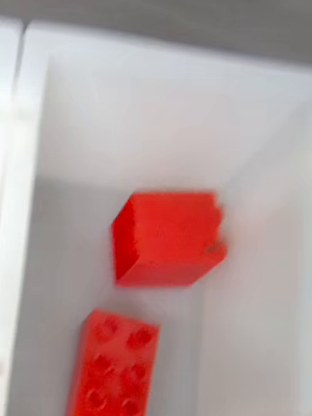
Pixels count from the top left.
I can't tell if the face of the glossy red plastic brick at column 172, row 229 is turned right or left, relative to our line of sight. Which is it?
Right.
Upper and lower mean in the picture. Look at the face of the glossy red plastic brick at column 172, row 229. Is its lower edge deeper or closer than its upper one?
Closer.
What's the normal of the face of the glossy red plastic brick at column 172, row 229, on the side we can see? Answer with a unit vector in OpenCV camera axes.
(0.40, -0.41, -0.82)
